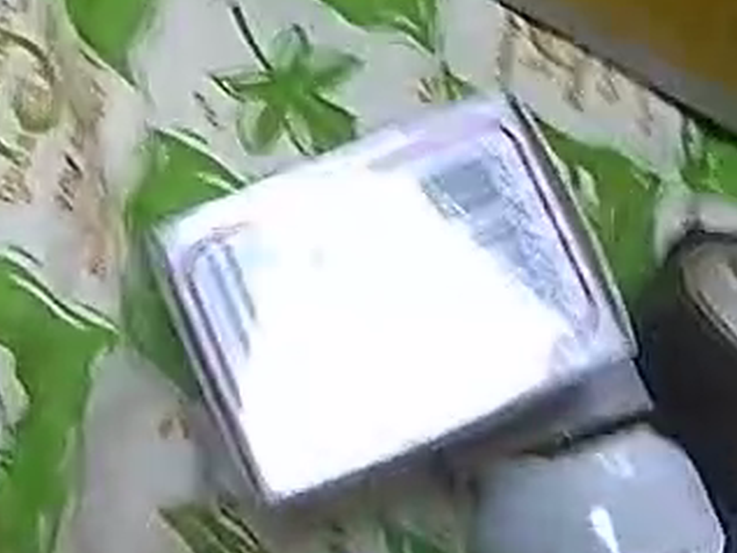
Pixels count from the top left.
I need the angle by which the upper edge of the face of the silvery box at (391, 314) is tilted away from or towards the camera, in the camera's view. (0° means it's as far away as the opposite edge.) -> Away by 7°
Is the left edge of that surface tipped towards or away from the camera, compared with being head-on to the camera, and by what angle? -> Towards by 1°
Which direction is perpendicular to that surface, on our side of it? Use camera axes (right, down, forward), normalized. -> x=-0.01, y=-0.15, z=-0.99
